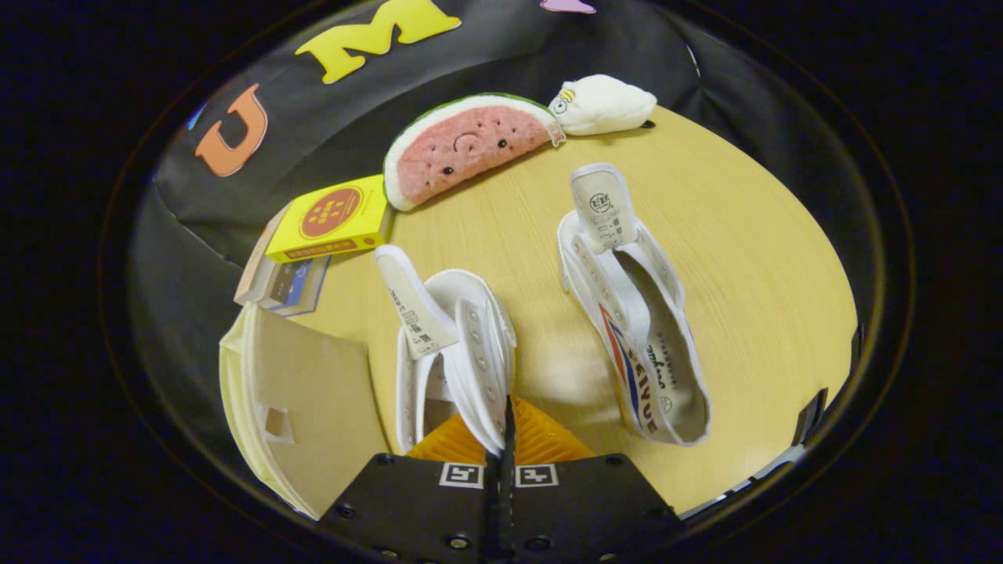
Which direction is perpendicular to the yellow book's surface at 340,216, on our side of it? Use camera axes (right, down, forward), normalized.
x=0.03, y=-0.41, z=-0.91
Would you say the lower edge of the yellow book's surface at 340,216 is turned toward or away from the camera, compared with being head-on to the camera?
toward
